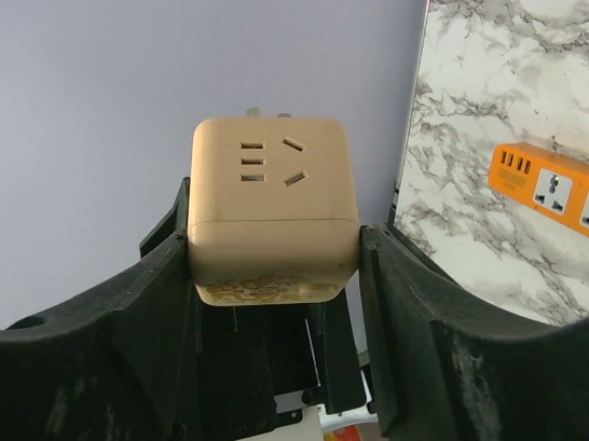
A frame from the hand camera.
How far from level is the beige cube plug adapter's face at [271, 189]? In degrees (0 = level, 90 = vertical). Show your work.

Normal (right, down, forward): (0.09, -0.40, -0.91)
Up: (-0.95, 0.08, -0.29)
Result: 81 degrees

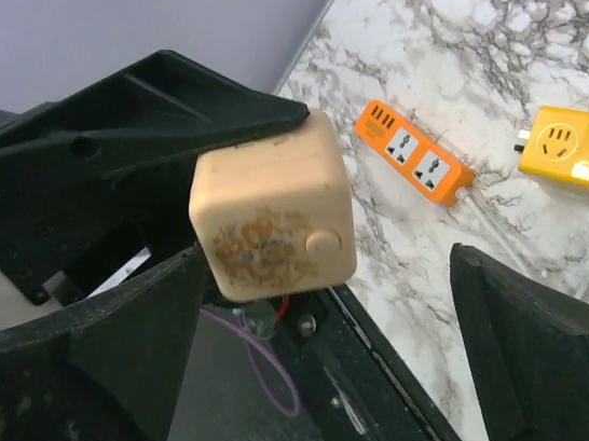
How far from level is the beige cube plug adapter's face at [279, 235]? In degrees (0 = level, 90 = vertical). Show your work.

Normal (right, down, forward): (0.05, 0.64, -0.77)
Up: (-0.72, -0.13, -0.68)
Result: 66 degrees

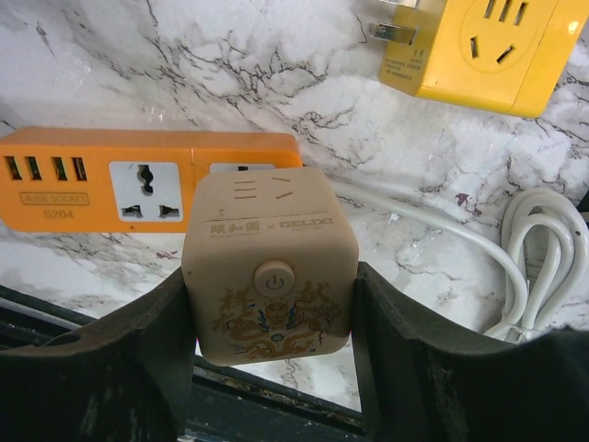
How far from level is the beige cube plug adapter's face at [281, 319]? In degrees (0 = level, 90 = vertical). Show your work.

Normal (right, down, forward): (0.12, 0.45, -0.88)
Up: (0.07, 0.46, -0.88)
Result: 3 degrees

